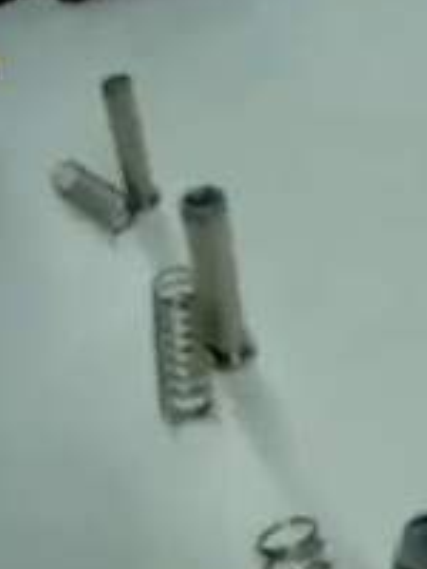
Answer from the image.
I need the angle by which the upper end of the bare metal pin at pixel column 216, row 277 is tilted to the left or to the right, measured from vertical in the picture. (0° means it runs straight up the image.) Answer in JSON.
{"direction": "left", "degrees": 9}
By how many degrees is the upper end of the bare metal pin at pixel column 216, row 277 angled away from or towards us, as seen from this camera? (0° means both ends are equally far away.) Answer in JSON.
{"direction": "towards", "degrees": 44}
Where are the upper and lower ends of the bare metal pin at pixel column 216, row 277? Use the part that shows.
column 203, row 187 and column 231, row 367
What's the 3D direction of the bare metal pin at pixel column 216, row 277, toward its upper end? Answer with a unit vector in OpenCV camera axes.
[-0.12, -0.72, -0.68]
